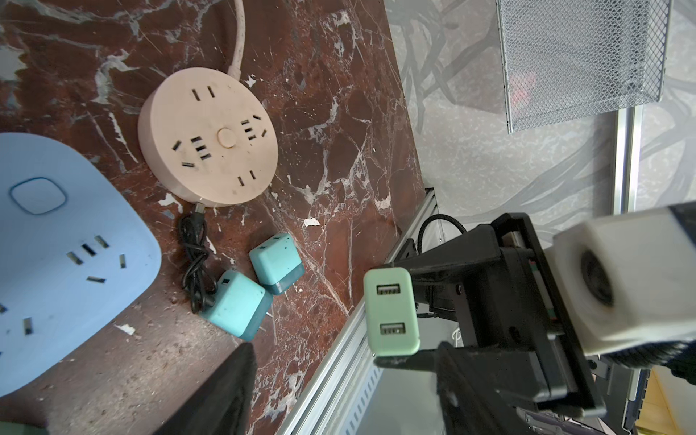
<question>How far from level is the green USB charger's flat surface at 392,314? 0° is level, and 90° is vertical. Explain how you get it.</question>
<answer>Normal (right, down, forward): [-0.09, -0.42, -0.90]
Up: [0.79, -0.05, -0.61]
Result: 60 degrees</answer>
